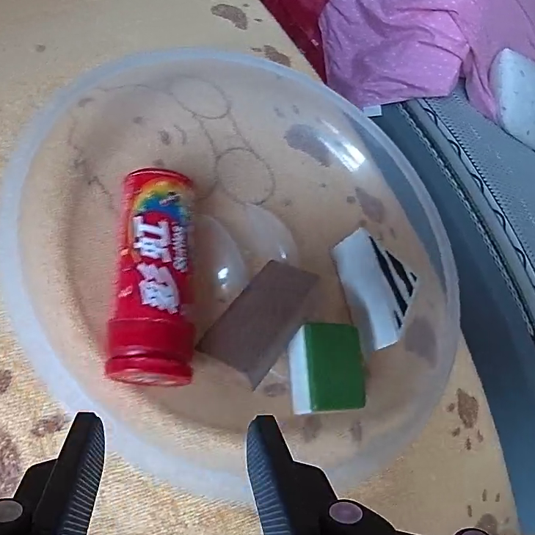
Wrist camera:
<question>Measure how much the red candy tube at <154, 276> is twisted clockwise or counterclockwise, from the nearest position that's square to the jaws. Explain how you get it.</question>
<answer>Ends: upper <161, 167>; lower <148, 386>
Axis, lower to upper (right, down, forward): [-0.02, -0.93, 0.37]
Fingers: [-0.21, -0.18, 0.96]
Result: CW by 3 deg</answer>
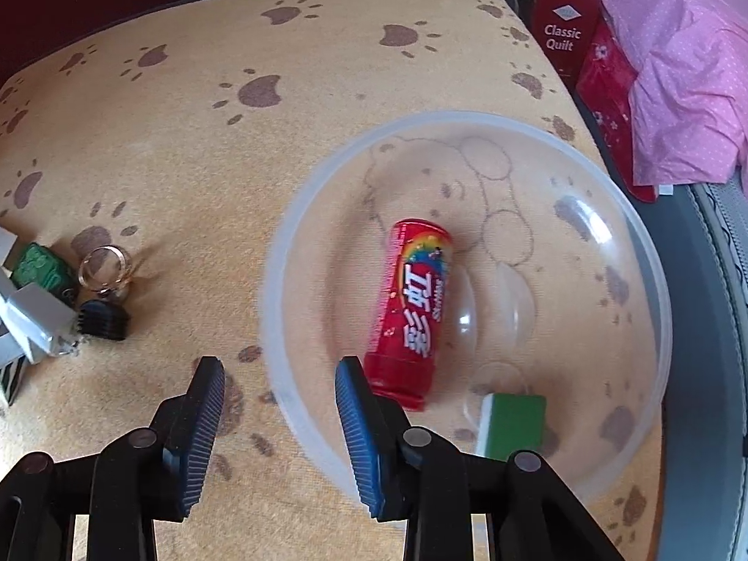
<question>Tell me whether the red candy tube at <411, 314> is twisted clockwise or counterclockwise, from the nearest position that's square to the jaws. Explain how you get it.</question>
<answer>Ends: upper <427, 219>; lower <389, 407>
Axis, lower to upper (right, down, forward): [0.21, -0.91, 0.36]
Fingers: [-0.23, -0.28, 0.93]
Result: CW</answer>
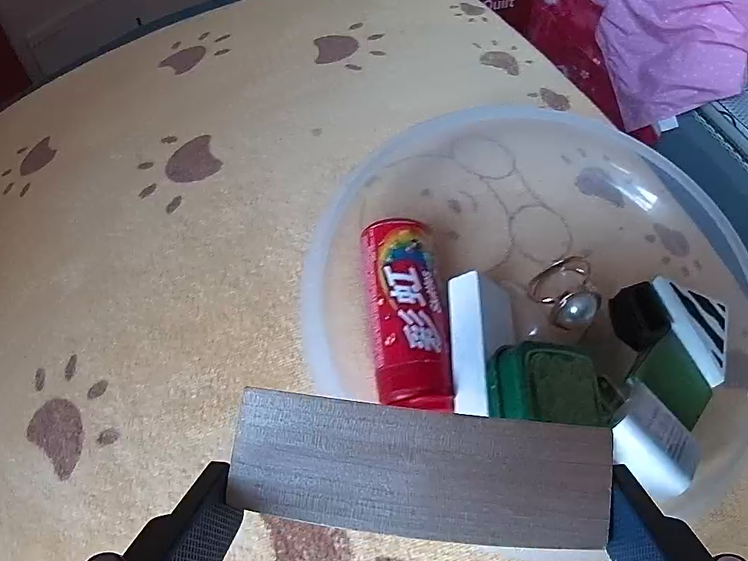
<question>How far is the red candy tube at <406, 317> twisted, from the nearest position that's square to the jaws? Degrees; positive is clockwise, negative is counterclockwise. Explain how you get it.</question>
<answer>Ends: upper <391, 218>; lower <421, 416>
Axis, lower to upper (right, down, forward): [-0.11, -0.87, 0.48]
Fingers: [0.08, -0.15, 0.99]
Result: -11</answer>
